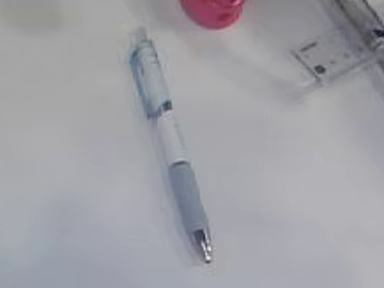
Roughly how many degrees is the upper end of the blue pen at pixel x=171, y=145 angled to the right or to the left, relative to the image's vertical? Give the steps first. Ends: upper x=133, y=31; lower x=209, y=262
Result: left by 18 degrees
